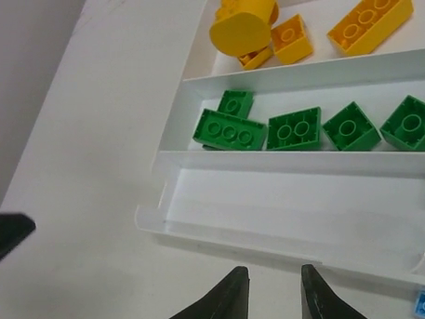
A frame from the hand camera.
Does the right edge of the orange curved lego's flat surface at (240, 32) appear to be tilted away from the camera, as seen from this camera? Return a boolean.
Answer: False
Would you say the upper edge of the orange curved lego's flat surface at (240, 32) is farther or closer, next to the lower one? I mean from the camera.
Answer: Closer
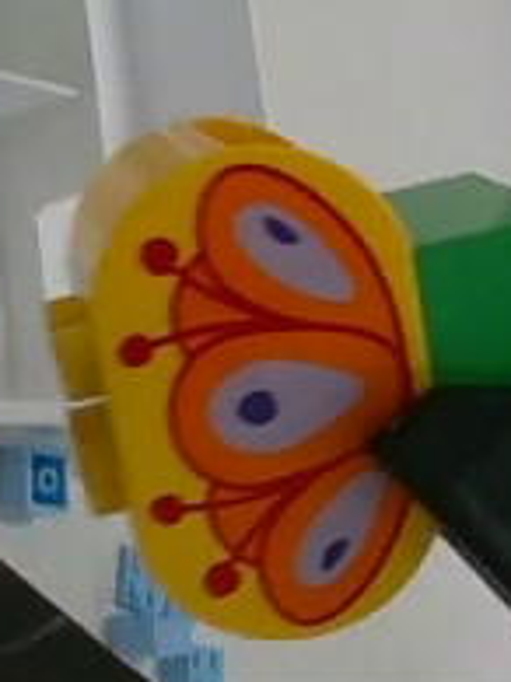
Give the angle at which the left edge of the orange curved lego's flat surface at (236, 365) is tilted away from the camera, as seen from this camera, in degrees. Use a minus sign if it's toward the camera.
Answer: -12
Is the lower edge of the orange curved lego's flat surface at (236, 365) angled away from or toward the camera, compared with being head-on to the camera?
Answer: Away
